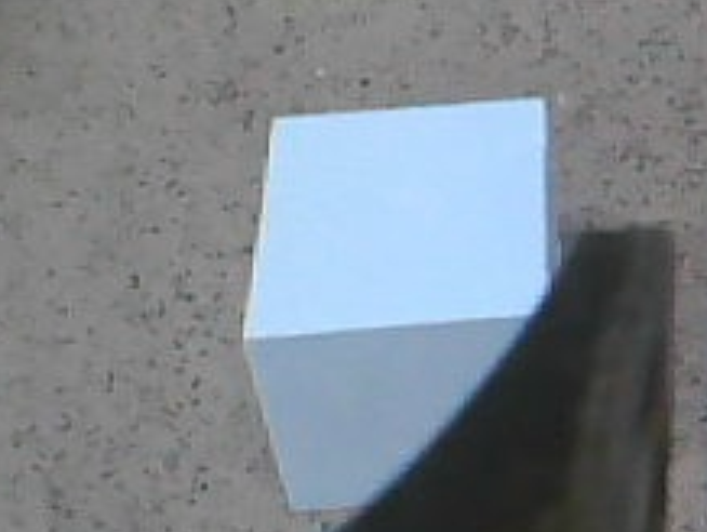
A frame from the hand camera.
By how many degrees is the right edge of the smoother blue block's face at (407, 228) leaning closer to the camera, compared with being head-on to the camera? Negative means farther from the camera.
11
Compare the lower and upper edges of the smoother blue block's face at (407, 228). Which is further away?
upper
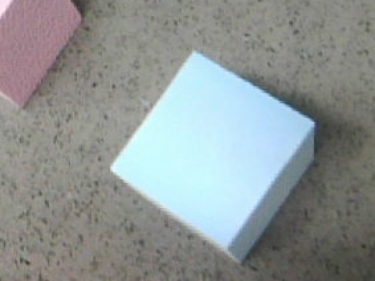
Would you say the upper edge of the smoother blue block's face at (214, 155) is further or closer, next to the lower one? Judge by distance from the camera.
further
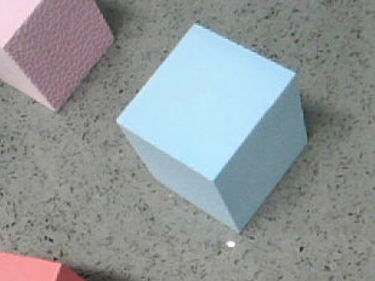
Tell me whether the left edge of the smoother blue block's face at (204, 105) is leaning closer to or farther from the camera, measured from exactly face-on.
farther
